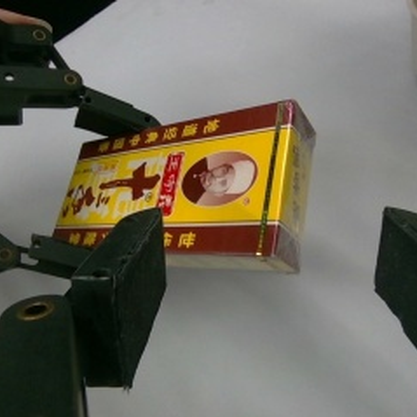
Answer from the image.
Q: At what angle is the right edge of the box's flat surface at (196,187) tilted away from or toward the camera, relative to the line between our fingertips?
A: Toward the camera by 30°
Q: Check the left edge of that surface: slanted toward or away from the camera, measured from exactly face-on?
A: Away from the camera
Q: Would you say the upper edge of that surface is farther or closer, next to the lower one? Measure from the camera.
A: Farther
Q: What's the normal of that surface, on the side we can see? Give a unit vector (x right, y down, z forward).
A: (-0.56, -0.36, -0.75)
